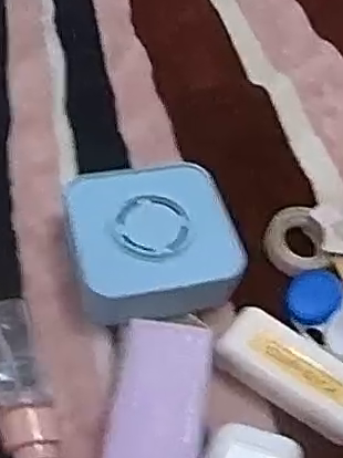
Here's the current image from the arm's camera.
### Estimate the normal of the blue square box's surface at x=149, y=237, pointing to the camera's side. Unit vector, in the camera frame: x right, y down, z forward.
[0.16, -0.59, -0.79]

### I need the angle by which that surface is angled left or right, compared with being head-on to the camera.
10° right.

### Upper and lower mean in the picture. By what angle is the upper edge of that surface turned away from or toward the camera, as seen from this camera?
36° away from the camera.

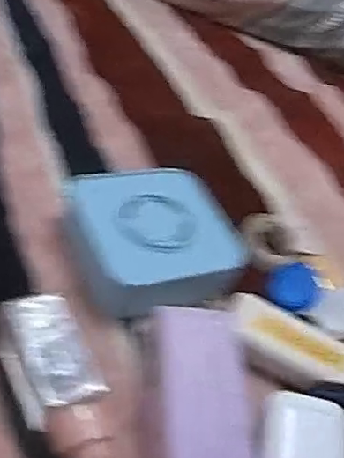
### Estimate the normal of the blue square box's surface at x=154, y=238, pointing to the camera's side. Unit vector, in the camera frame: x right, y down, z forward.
[0.32, -0.67, -0.67]

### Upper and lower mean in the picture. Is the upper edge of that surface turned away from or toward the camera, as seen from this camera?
Away from the camera.

